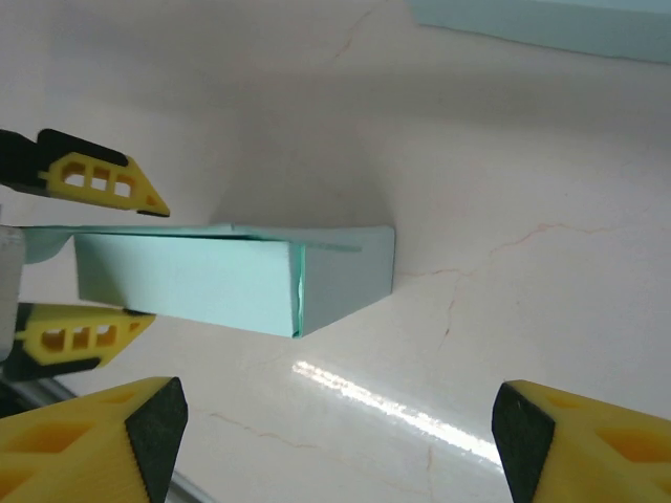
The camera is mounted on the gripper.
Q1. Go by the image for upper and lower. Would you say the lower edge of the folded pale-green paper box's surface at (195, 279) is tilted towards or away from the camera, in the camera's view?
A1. Away

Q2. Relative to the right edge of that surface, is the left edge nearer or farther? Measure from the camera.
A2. Farther

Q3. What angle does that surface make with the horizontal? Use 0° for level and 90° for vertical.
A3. 11°

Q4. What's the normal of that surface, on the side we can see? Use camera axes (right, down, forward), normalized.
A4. (-0.46, 0.20, -0.87)

